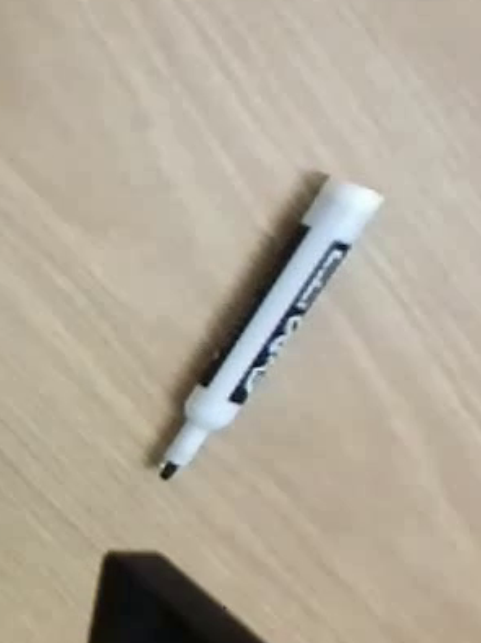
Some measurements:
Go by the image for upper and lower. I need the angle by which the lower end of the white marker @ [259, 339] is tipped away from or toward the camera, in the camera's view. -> 6 deg away
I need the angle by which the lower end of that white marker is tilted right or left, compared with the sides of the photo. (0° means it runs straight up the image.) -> 34 deg left
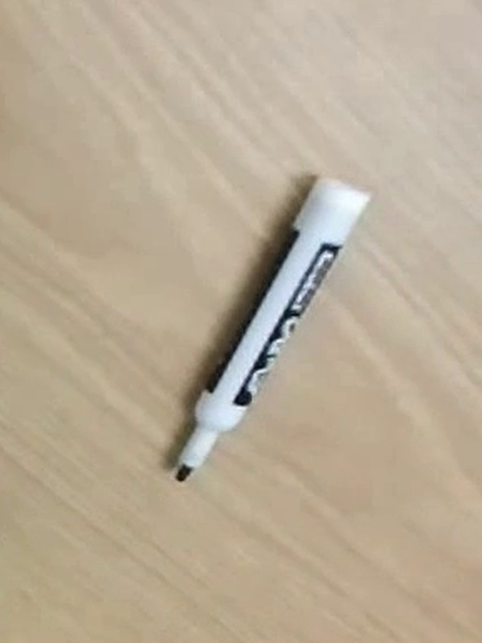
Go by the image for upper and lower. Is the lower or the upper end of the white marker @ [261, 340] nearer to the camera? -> upper
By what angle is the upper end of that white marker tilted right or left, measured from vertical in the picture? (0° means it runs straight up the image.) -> 31 deg right
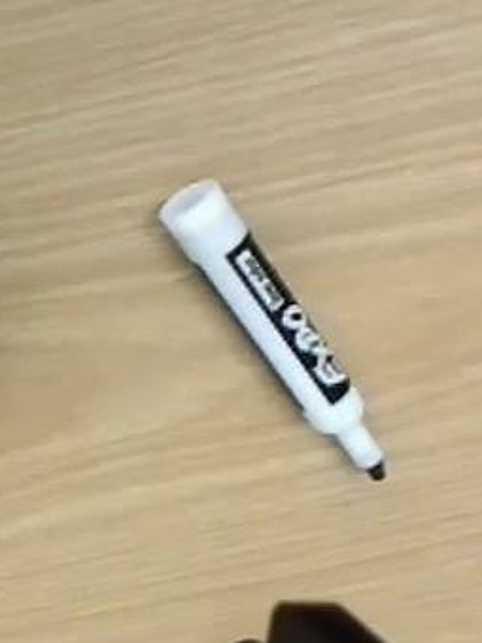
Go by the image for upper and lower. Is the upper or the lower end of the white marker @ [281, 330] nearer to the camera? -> upper
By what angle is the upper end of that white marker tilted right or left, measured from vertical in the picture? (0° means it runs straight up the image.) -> 34 deg left
